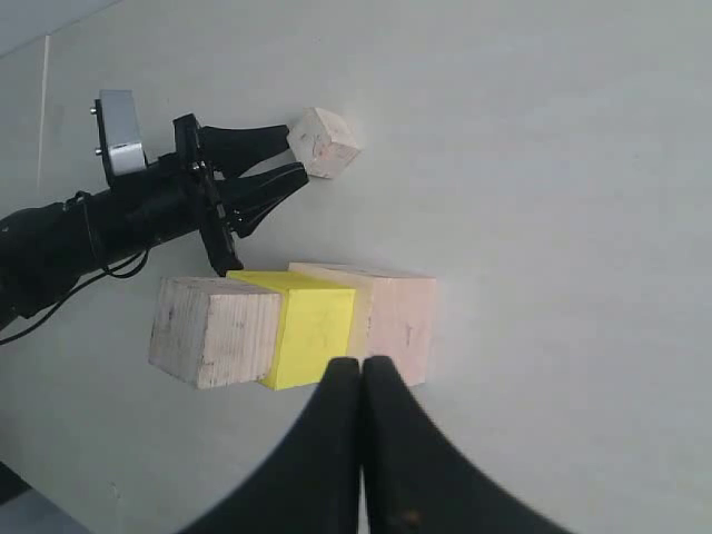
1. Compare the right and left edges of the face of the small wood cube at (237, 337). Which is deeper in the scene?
right
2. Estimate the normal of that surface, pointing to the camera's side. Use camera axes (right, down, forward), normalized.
(0.75, 0.05, -0.66)
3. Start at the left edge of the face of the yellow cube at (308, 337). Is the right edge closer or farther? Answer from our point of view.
farther
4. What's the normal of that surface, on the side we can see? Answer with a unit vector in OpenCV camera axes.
(0.76, 0.04, -0.64)
